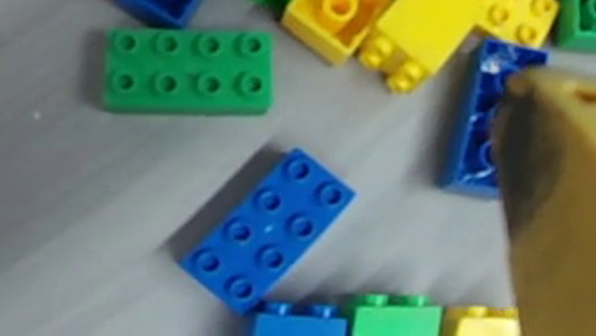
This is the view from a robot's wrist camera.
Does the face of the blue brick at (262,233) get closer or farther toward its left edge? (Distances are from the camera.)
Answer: Closer
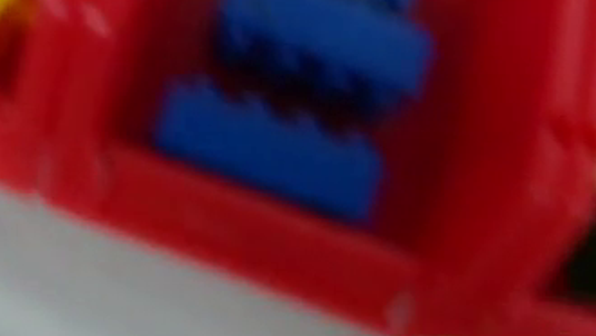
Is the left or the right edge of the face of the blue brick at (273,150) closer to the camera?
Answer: Left
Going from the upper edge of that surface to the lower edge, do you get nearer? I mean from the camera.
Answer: Yes
